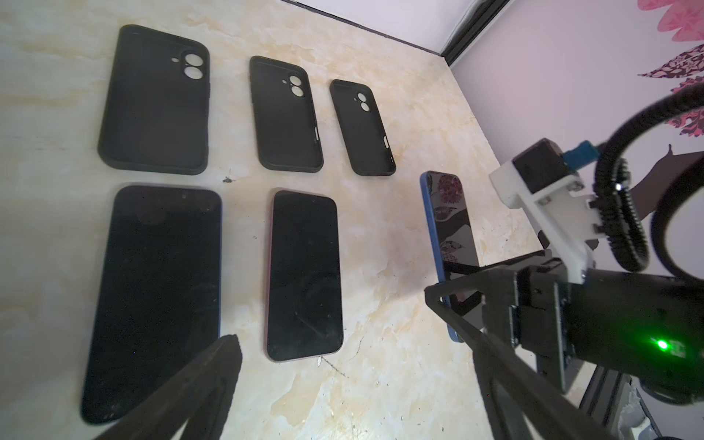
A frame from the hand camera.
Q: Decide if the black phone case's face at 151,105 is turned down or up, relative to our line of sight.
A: Up
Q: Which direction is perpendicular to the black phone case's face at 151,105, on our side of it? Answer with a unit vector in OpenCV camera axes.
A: (0.49, -0.36, -0.80)
